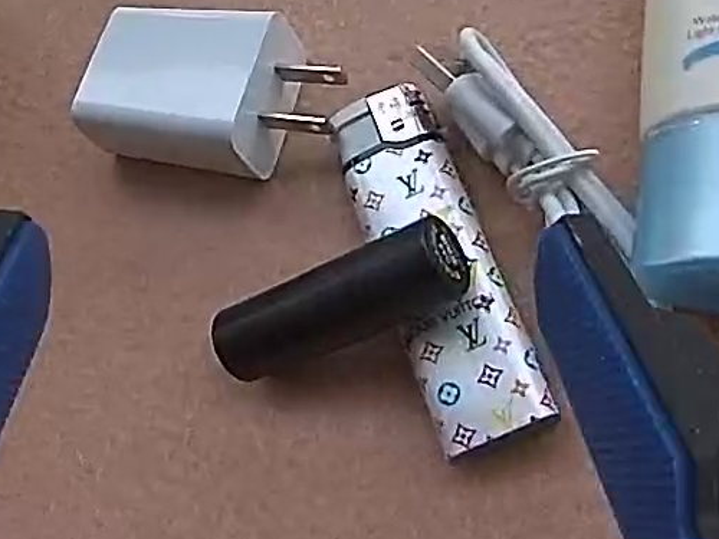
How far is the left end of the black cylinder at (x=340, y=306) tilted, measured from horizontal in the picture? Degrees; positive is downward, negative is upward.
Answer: 23
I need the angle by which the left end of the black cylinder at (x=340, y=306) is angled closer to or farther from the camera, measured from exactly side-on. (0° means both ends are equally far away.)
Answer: farther by 27 degrees
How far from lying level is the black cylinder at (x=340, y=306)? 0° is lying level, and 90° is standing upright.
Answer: 15 degrees
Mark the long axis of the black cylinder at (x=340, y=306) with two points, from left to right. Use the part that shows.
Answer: (x=214, y=355) and (x=464, y=251)
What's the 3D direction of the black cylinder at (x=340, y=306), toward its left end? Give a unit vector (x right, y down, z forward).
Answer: [-0.83, 0.37, 0.41]
